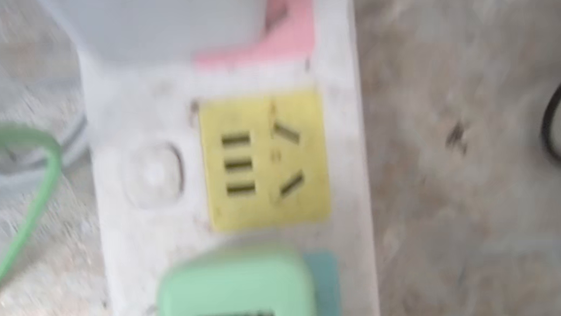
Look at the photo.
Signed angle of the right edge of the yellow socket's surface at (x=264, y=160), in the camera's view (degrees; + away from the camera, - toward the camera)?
0
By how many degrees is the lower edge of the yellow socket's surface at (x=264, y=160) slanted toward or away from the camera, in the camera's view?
Toward by 10°.
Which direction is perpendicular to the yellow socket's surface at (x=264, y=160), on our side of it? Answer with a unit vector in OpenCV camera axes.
(0.04, -0.18, -0.98)
